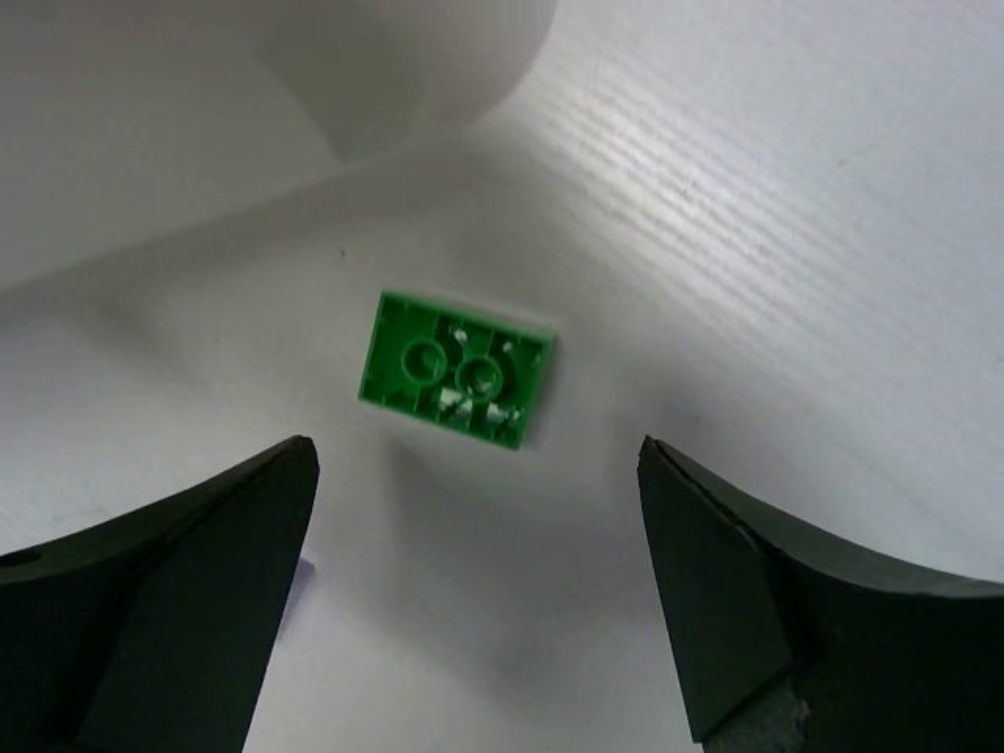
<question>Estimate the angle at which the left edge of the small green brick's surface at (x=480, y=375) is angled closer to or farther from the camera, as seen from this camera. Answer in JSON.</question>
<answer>{"direction": "farther", "degrees": 13}</answer>
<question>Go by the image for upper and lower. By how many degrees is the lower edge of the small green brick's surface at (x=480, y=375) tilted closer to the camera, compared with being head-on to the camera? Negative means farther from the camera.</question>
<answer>-7</answer>
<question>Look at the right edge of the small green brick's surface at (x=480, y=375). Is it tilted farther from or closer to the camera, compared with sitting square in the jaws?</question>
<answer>closer</answer>
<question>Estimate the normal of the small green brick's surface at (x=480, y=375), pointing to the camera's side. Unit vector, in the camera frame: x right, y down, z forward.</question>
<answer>x=-0.19, y=0.12, z=-0.98</answer>
